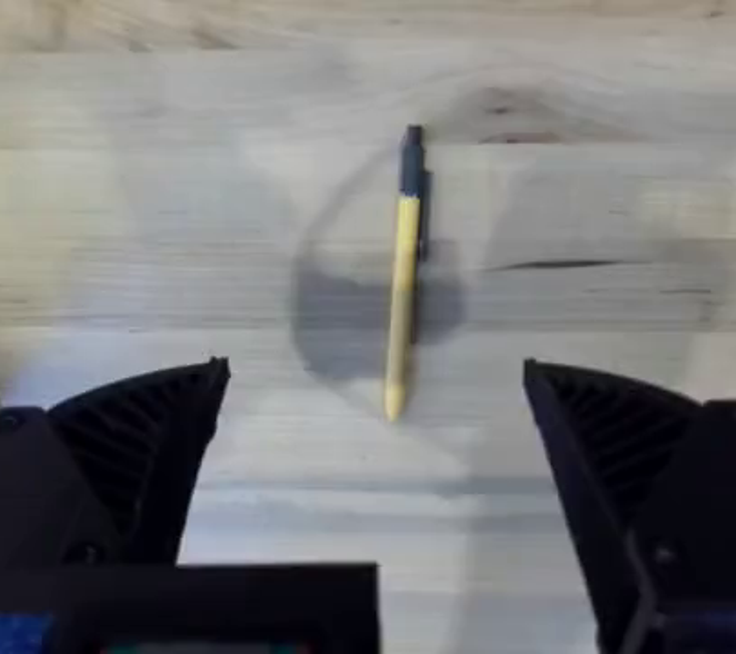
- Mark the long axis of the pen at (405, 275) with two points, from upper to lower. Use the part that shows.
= (417, 126) and (393, 420)
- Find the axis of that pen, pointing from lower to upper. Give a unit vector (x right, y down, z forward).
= [0.07, -0.98, -0.20]
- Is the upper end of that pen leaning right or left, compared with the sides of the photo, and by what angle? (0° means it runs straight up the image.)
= Right by 5°.
